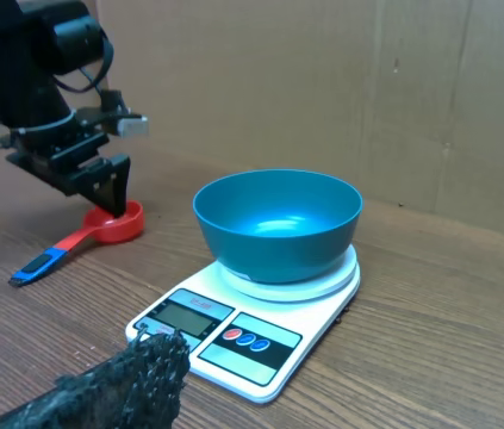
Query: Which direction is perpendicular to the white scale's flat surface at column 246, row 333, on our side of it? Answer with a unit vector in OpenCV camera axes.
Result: (-0.09, -0.86, -0.50)
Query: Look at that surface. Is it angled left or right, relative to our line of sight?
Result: left
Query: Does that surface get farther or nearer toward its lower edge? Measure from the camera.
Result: nearer
